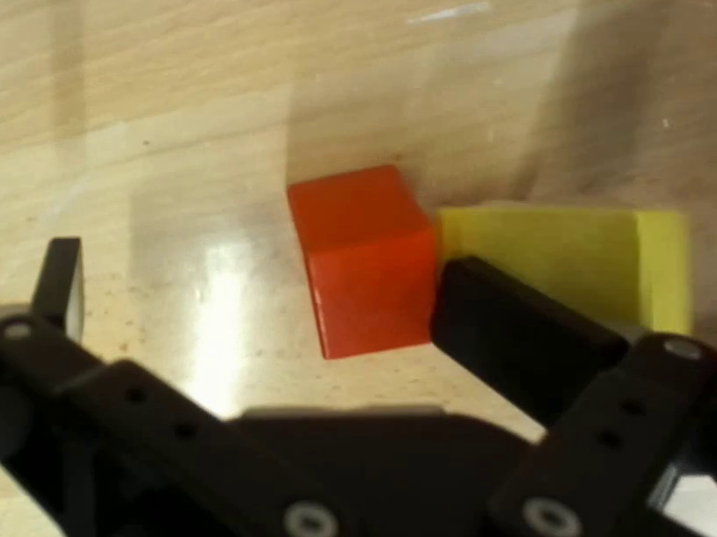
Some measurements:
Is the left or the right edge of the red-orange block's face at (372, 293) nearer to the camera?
left
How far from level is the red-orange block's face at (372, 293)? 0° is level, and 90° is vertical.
5°
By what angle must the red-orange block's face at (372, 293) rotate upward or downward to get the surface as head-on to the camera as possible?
turn it up by 30°
